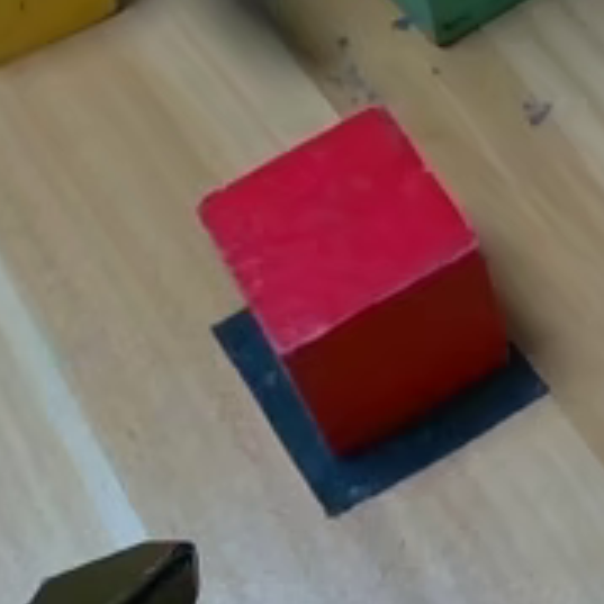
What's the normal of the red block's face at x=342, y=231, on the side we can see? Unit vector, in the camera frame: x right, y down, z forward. (-0.25, -0.55, -0.80)
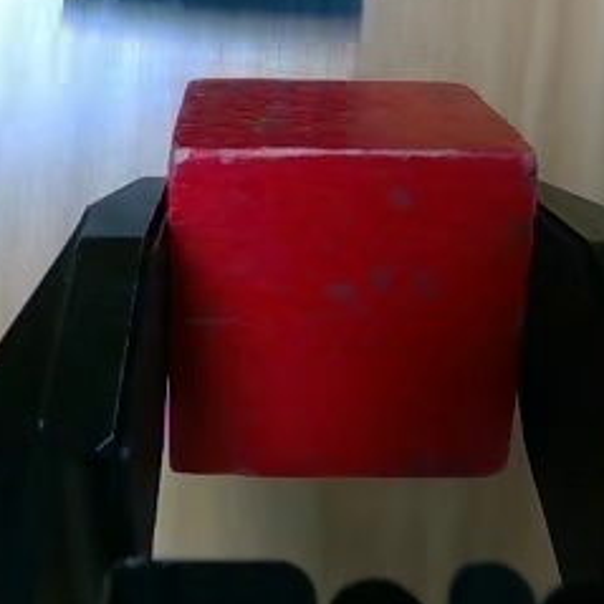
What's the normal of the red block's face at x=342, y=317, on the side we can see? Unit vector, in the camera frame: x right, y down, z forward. (0.06, 0.41, -0.91)
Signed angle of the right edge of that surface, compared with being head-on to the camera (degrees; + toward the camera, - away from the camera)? -6
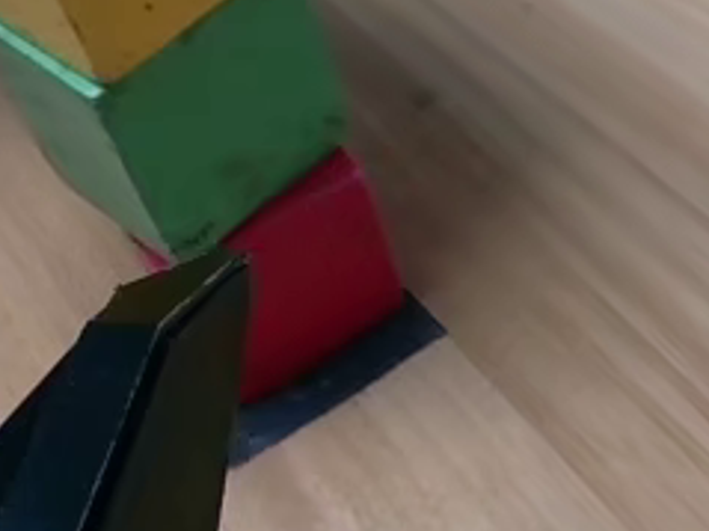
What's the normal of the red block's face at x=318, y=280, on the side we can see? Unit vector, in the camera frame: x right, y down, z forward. (0.48, 0.52, -0.71)
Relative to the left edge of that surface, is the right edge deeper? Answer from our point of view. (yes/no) Yes
